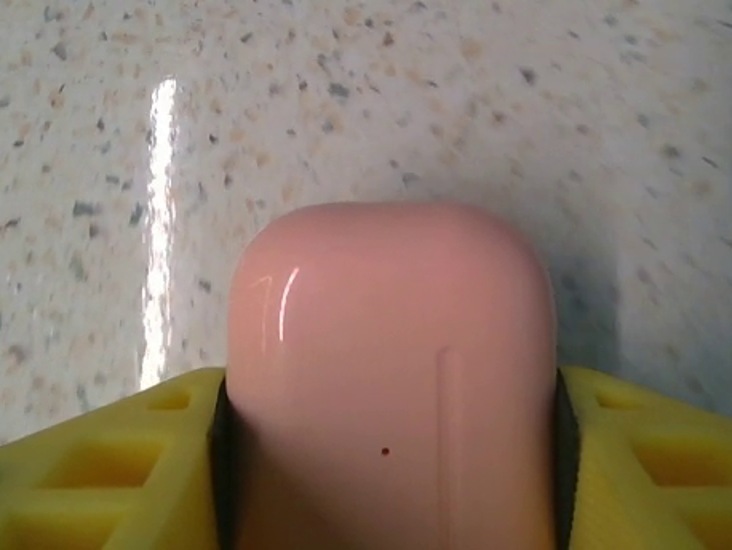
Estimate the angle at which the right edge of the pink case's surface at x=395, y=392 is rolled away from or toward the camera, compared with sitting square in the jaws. Toward by 3°
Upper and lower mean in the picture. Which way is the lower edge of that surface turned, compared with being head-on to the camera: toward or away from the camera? Away
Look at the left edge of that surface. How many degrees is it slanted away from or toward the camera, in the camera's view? Away by 3°
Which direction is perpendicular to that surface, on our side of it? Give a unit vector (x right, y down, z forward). [-0.10, 0.11, -0.99]
